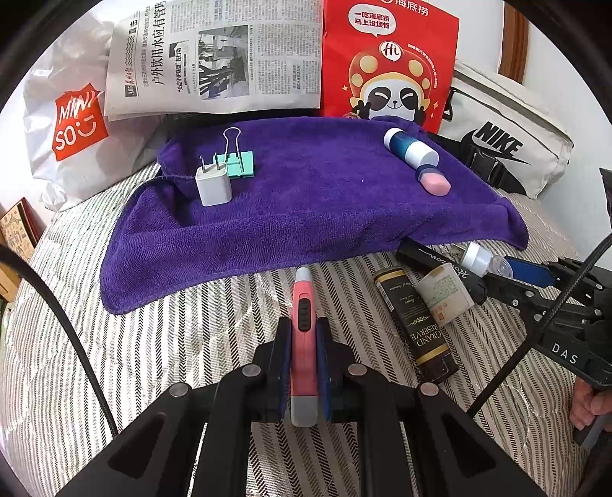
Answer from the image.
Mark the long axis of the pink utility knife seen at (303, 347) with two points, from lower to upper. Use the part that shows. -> (305, 426) and (302, 267)
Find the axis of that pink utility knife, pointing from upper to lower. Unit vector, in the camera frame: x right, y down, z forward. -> (0.03, 0.78, -0.63)
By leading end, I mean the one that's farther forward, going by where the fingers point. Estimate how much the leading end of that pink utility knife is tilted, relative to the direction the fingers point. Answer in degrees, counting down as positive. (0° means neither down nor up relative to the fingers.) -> -40
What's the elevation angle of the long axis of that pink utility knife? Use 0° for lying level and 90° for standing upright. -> 3°
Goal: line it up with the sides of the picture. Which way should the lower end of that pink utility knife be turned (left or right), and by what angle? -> turn it 1° left
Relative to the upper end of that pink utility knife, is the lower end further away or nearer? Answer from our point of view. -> nearer
